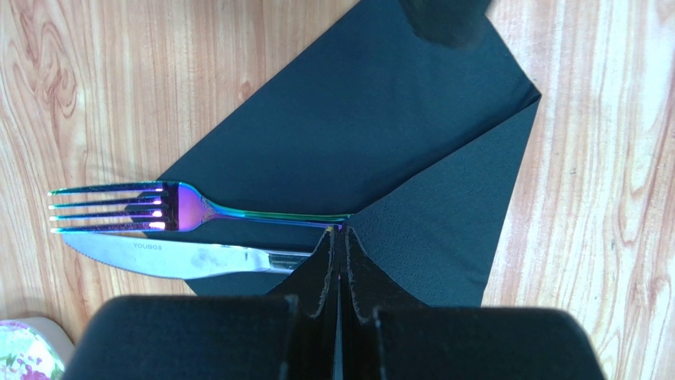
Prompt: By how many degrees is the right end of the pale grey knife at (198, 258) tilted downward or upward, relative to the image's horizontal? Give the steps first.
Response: Ends: right (309, 266); left (58, 249)
Result: 4 degrees down

